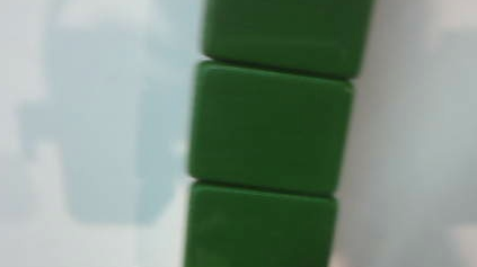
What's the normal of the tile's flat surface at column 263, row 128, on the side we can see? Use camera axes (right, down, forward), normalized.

(-0.13, 0.12, -0.98)

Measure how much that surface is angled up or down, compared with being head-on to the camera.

6 degrees down.

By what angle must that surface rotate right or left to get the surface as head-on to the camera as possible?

Turn it 5 degrees right.

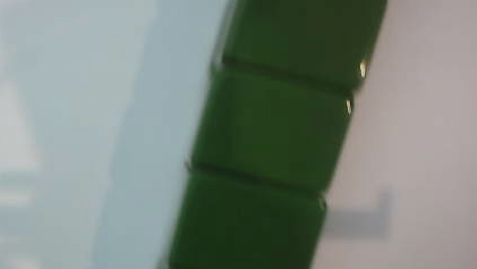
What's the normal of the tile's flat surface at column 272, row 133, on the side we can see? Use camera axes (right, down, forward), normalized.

(0.16, -0.07, -0.98)

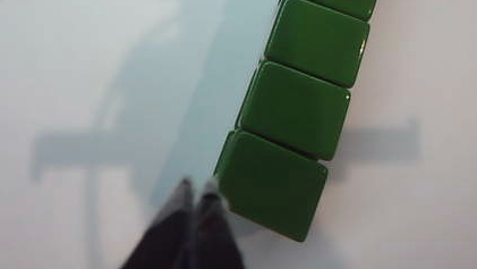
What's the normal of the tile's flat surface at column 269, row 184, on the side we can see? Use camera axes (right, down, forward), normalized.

(0.03, -0.01, -1.00)

